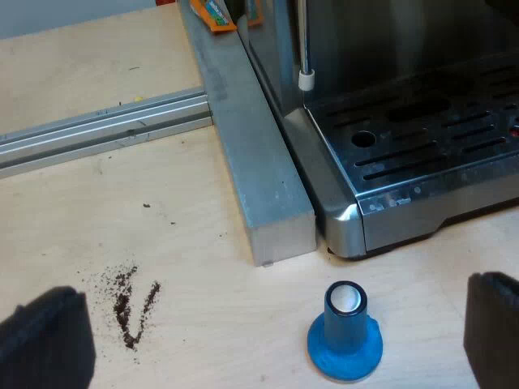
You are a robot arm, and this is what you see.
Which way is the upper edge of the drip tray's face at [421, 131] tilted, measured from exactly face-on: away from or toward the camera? away
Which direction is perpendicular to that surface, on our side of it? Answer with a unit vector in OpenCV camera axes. (-0.10, -0.66, -0.74)
